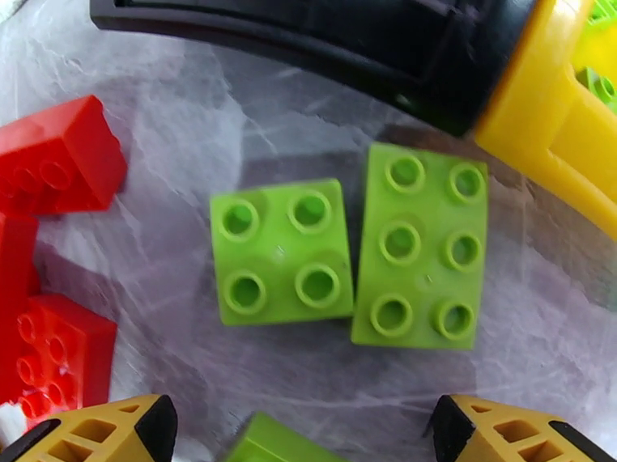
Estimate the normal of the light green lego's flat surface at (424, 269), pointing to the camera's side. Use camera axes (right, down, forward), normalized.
x=-0.05, y=-0.08, z=-1.00

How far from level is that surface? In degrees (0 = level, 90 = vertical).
1 degree

